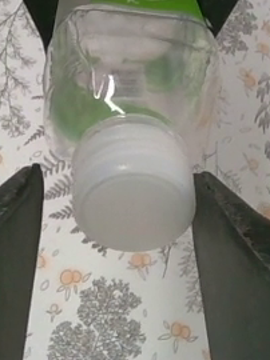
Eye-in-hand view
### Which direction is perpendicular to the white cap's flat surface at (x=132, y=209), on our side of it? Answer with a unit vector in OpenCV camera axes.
[0.04, 0.64, -0.76]

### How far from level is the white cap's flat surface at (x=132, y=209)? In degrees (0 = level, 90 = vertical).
59 deg.

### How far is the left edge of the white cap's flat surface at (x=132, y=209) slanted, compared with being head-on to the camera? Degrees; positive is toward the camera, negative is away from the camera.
3

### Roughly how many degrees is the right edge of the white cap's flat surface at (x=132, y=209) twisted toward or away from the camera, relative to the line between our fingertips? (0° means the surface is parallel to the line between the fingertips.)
Away by 1 deg.

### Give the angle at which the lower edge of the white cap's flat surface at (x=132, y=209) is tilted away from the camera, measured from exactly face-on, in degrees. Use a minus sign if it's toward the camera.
43

